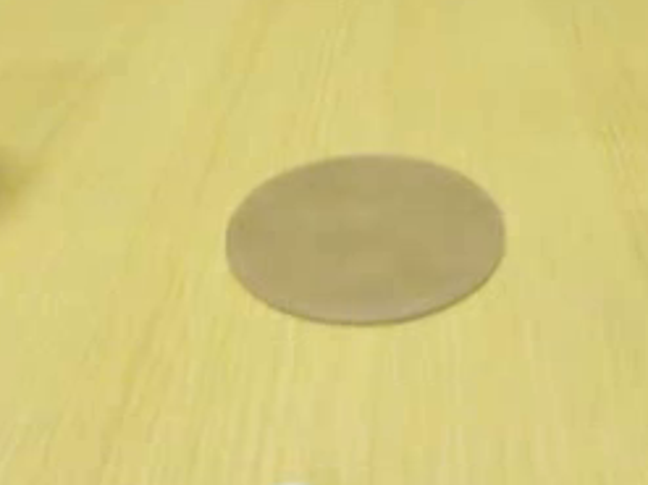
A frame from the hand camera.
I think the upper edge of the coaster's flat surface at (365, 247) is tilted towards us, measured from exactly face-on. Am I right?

No.

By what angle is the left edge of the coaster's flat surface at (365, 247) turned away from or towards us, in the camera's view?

Away from us by 1°.

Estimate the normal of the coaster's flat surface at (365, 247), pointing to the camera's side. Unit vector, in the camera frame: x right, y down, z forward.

(-0.04, -0.78, -0.62)

